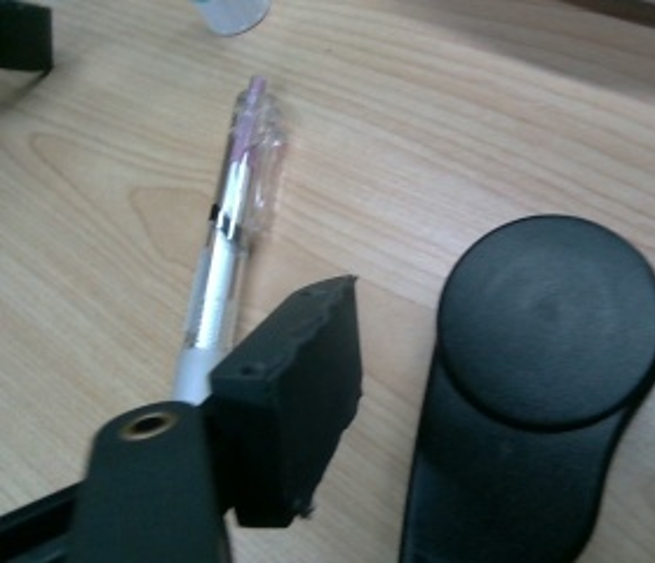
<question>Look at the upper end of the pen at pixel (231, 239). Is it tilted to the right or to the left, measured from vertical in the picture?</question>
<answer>to the right</answer>
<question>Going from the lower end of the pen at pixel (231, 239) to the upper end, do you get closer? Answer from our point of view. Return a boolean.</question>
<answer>false</answer>
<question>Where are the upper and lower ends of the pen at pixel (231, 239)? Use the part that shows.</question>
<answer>(275, 83) and (186, 400)</answer>
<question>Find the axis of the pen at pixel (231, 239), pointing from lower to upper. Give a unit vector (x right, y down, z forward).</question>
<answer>x=0.15, y=-0.89, z=0.43</answer>
